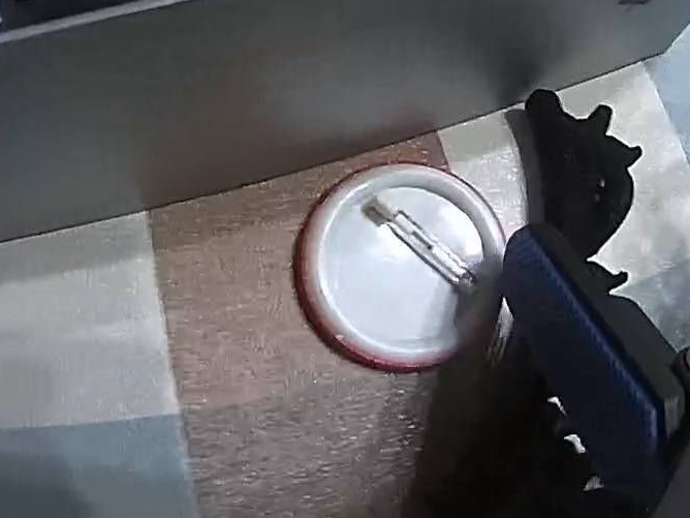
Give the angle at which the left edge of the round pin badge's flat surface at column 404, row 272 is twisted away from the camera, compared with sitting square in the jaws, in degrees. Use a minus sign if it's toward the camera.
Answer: -2
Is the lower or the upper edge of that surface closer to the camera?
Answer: The lower edge.
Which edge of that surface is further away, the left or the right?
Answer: The right edge.
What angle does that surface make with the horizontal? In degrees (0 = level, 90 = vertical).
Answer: 3 degrees.
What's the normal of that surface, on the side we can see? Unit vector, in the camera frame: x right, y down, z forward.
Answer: [0.20, -0.22, -0.95]
